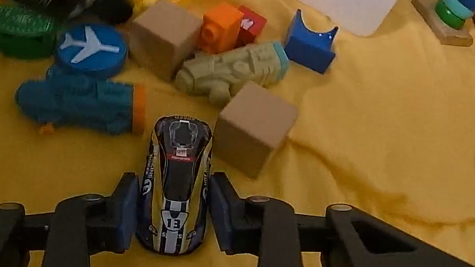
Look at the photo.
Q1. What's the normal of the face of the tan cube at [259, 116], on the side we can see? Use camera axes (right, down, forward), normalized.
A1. [0.19, -0.54, -0.82]

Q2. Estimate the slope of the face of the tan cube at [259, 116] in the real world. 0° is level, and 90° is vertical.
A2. 5 degrees

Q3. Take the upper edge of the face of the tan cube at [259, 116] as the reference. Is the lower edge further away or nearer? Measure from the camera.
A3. nearer

